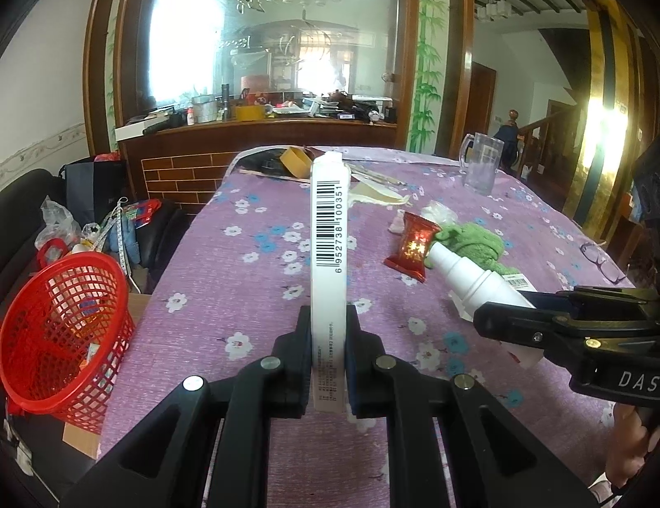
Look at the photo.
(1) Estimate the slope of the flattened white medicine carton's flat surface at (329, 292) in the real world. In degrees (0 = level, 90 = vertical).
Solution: 59 deg
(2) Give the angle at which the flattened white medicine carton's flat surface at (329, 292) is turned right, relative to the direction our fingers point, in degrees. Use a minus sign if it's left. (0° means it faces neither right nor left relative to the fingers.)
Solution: -7
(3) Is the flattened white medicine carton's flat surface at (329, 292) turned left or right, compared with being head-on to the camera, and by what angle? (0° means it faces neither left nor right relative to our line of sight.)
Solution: 6 deg left
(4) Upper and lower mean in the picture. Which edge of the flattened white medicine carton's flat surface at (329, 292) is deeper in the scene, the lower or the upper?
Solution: lower
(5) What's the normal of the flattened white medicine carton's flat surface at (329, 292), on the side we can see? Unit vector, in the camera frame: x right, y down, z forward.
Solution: x=-0.11, y=0.08, z=-0.99
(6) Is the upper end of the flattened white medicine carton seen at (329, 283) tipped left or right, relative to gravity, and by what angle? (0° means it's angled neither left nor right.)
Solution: 7 deg left
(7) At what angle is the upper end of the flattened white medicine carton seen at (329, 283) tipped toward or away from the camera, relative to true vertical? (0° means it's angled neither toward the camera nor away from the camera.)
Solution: 31 deg away
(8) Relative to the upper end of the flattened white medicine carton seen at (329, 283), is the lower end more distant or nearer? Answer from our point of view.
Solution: more distant
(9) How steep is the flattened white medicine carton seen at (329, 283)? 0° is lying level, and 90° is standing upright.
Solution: 58 deg
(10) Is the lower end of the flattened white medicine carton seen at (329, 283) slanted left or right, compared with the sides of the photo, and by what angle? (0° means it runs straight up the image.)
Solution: 0 deg
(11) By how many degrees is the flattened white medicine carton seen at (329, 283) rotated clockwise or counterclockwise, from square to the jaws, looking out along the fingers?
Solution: 0 deg
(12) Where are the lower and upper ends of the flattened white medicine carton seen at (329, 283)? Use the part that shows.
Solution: (328, 415) and (329, 151)
